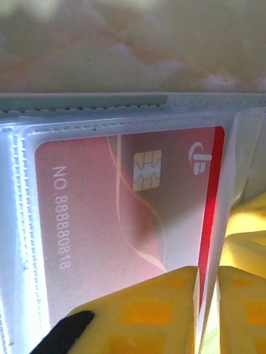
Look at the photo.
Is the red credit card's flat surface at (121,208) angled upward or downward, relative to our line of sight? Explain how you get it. Normal (right, down, forward): [0.43, 0.35, -0.83]
Result: down
